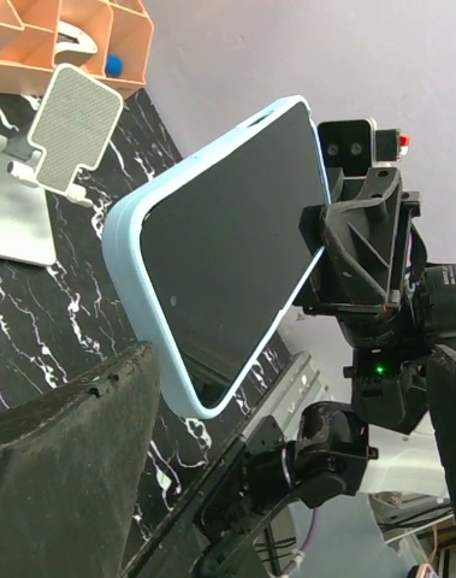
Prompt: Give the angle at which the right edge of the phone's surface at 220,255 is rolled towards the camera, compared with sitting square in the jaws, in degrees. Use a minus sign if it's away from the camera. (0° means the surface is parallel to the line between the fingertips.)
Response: -67

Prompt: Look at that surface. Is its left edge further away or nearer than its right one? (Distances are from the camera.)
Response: nearer

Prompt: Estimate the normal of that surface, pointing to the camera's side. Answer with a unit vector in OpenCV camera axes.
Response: x=0.86, y=-0.04, z=-0.51

